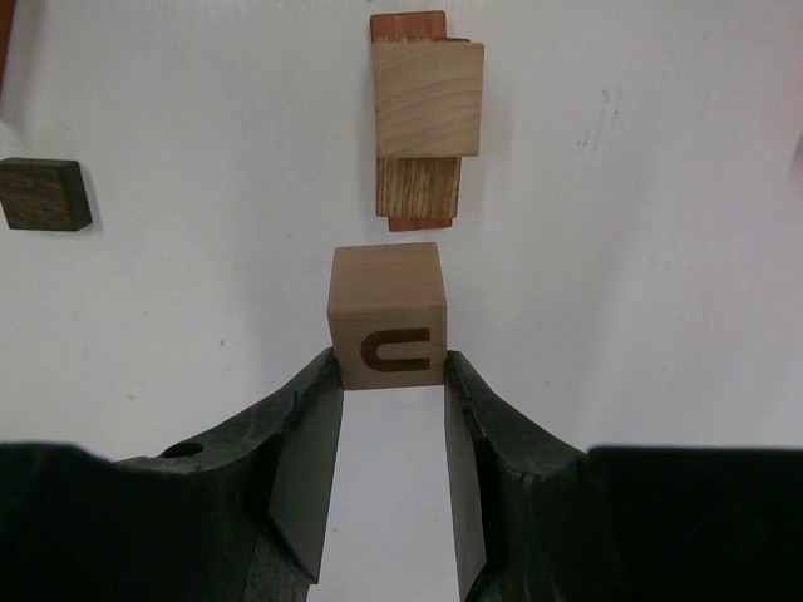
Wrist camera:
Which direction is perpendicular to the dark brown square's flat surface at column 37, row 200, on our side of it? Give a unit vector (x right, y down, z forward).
x=0.05, y=0.47, z=-0.88
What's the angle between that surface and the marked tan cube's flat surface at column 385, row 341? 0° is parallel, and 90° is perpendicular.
6 degrees.
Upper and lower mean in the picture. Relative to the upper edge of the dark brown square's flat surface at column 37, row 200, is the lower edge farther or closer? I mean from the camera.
Farther.
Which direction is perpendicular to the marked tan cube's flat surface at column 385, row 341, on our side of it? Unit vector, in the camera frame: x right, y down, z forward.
x=0.03, y=0.56, z=-0.83
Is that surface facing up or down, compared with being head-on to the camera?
Down.
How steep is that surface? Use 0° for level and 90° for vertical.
6 degrees.
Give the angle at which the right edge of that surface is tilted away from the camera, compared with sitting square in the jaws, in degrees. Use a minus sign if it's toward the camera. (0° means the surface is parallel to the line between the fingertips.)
3
